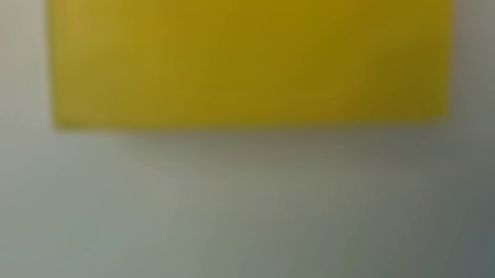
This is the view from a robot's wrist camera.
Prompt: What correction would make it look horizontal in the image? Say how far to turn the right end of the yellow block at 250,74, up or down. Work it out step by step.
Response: Ends: right 449,76; left 53,72
Result: Turn it up by 1°

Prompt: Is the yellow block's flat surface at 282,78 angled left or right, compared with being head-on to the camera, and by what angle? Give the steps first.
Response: Normal (right, down, forward): (0.10, 0.01, -0.99)
Result: Right by 8°

